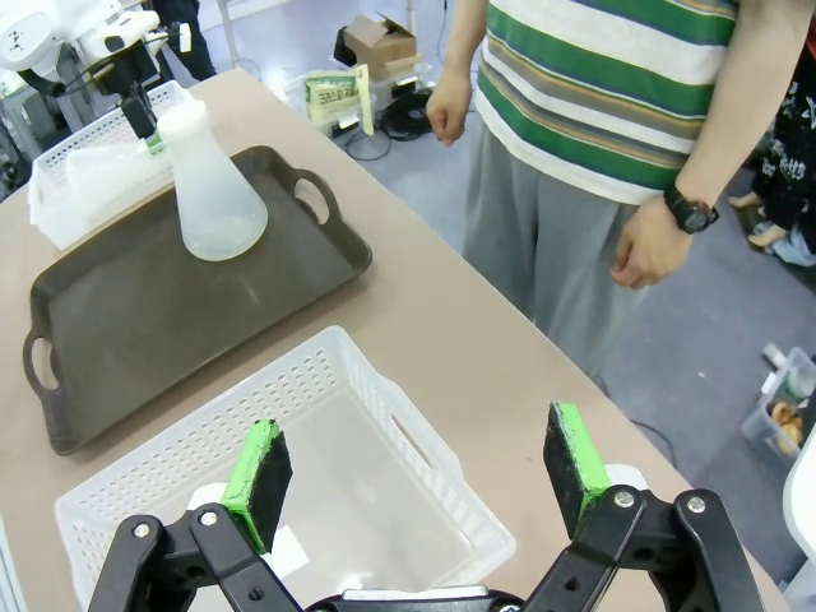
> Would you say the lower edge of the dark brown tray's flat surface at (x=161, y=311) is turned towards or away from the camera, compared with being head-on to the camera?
towards
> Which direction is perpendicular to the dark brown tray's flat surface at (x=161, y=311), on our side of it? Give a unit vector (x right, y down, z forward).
[-0.04, -0.57, -0.82]
